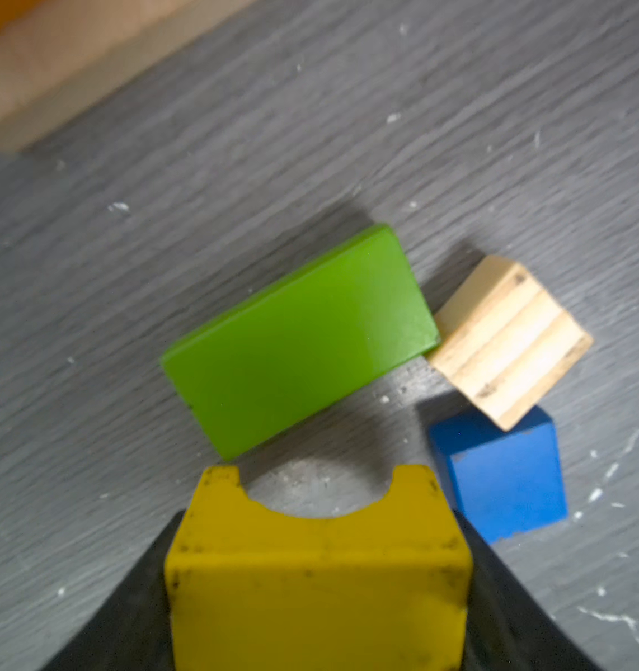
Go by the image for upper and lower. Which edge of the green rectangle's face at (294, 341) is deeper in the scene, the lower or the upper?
lower
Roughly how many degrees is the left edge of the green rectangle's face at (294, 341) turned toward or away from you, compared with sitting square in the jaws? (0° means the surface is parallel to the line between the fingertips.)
2° toward
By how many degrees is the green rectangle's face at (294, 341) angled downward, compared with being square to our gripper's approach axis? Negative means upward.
-12
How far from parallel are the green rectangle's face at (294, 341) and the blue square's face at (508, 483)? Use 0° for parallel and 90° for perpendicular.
1°
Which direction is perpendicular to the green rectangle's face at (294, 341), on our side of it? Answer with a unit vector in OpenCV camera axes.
x=0.06, y=0.29, z=-0.95
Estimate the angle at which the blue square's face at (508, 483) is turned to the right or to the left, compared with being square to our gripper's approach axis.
1° right
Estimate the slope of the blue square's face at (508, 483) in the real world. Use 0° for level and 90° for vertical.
1°
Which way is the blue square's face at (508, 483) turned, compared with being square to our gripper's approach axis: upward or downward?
up
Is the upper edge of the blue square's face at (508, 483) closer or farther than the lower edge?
closer
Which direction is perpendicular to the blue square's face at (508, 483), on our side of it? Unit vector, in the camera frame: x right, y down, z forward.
x=0.05, y=0.29, z=-0.96
